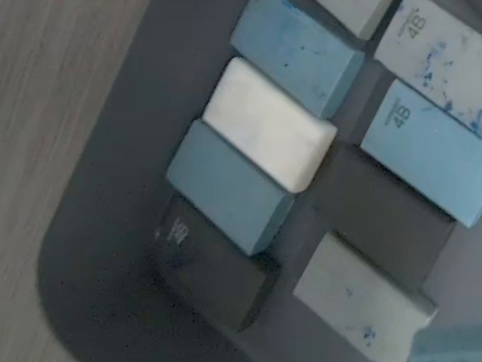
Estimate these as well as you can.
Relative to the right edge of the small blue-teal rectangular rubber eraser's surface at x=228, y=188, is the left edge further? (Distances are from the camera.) Yes.
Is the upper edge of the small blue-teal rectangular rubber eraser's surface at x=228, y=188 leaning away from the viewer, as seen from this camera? No.
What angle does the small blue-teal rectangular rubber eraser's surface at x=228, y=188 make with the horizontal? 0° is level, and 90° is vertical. 1 degree.
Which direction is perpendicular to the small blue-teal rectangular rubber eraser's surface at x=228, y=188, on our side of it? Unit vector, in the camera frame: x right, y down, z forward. (-0.60, 0.11, -0.79)
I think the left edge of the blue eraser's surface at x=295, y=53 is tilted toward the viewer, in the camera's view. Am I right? No.
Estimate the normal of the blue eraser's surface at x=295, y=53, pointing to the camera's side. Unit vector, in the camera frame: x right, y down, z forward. (-0.63, 0.10, -0.77)
